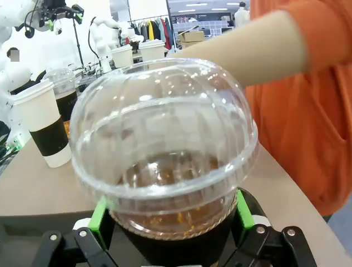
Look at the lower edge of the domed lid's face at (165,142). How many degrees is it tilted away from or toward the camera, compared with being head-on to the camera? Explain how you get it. Normal (right, down, forward): [-0.01, -0.09, -1.00]
Result: toward the camera by 2°
